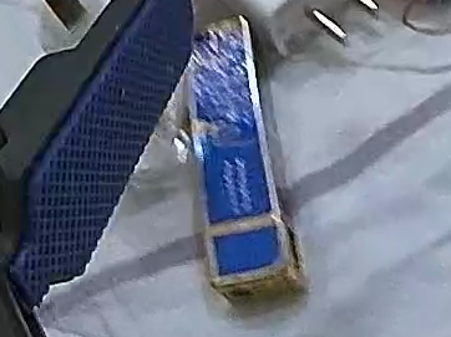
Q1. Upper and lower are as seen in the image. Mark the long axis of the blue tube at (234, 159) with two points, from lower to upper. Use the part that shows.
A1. (257, 297) and (216, 19)

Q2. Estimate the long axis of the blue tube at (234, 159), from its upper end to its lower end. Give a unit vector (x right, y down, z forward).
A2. [0.09, 0.88, -0.47]

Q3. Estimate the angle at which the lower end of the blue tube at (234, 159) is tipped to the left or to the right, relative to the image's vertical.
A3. right by 8 degrees

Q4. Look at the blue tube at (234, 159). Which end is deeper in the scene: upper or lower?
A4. upper

